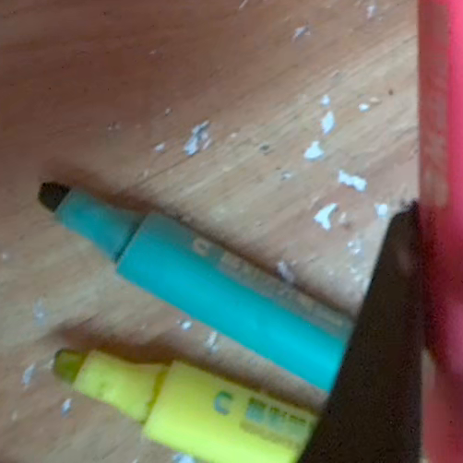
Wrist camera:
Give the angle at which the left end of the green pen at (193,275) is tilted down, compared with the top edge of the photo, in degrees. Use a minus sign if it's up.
-29
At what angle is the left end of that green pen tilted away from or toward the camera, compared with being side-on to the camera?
0°
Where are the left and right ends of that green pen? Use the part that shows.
(39,188) and (342,359)
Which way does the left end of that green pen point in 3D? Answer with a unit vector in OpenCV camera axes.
x=-0.87, y=-0.49, z=-0.02
